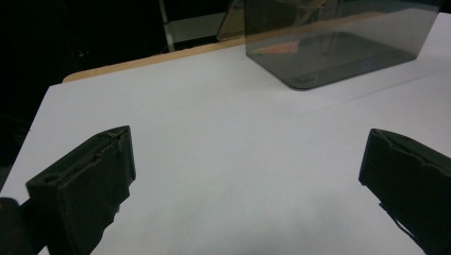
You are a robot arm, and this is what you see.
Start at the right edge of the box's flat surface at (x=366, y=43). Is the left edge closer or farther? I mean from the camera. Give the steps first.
Normal (right, down, forward): x=0.37, y=0.56, z=-0.74
Result: Closer
